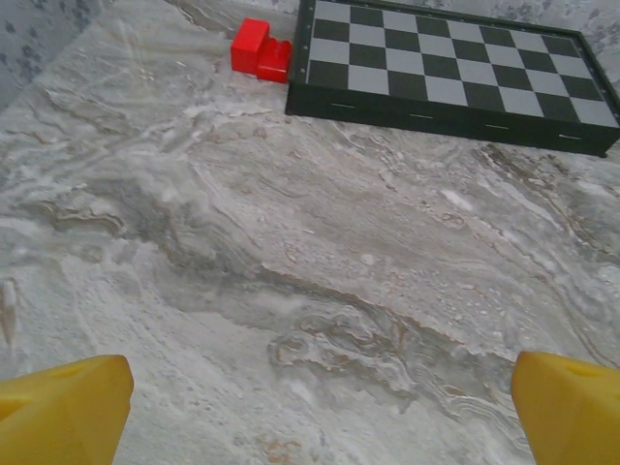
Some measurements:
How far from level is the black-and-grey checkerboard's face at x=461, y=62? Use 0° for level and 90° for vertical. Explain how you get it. Normal (right, down, forward): x=0.10, y=-0.53, z=-0.84
Up: x=0.10, y=-0.53, z=-0.84
Result: 0 degrees
